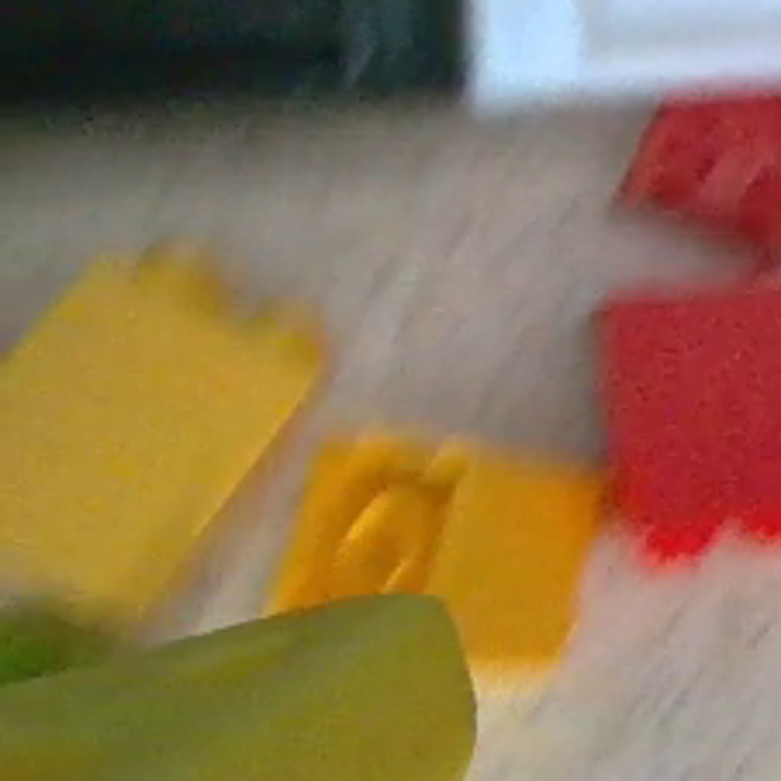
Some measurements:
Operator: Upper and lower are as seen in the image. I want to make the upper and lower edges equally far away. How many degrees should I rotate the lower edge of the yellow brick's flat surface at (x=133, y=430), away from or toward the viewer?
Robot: turn it 3 degrees away from the viewer
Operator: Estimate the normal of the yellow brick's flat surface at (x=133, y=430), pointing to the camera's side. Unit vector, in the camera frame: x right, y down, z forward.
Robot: [-0.01, -0.07, -1.00]
